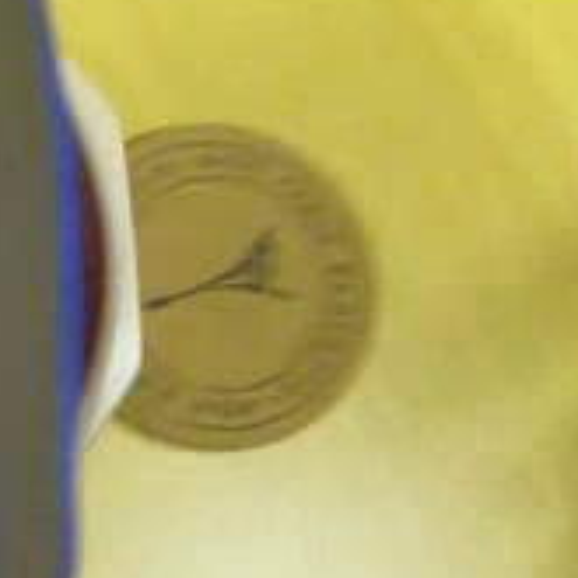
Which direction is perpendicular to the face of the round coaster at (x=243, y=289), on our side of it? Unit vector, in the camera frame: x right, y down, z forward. [0.47, -0.19, -0.86]
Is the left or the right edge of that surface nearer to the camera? The left edge
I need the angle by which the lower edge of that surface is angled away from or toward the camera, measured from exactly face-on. Toward the camera by 12 degrees
